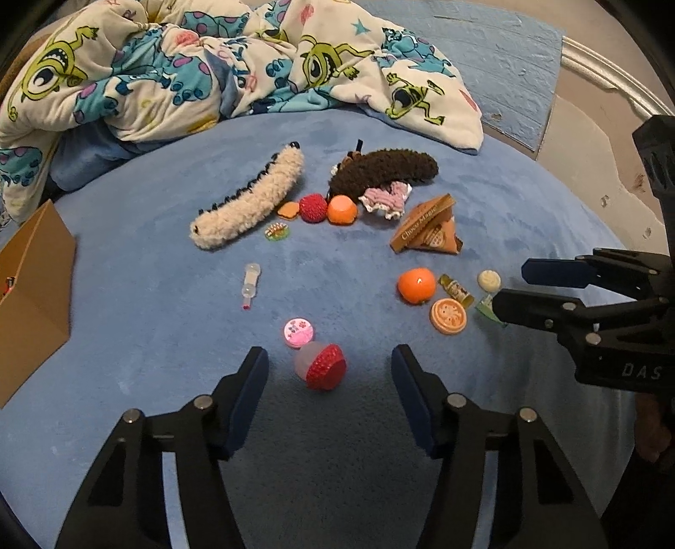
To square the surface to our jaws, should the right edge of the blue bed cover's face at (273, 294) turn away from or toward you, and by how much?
turn it away from me by 2°
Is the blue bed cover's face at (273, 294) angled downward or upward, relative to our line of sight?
up
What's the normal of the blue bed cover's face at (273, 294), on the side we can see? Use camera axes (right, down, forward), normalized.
x=0.01, y=-0.64, z=-0.77
